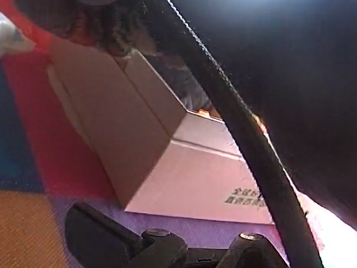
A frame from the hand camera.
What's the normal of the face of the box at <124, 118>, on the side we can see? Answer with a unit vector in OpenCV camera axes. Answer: (-0.70, -0.16, -0.69)
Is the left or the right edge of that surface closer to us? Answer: The right edge.
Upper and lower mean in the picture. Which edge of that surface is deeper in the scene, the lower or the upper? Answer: The upper edge.
